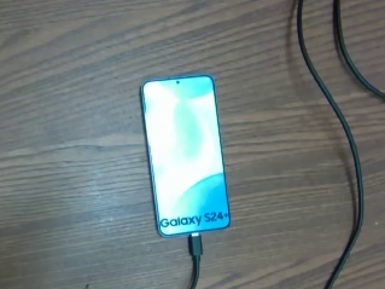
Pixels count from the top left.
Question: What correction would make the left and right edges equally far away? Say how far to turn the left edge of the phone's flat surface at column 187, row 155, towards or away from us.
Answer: turn it away from us by 17 degrees

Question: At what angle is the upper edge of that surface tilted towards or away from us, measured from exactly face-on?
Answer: away by 8 degrees

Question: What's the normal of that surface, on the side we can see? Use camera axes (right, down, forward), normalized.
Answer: x=0.29, y=-0.17, z=-0.94

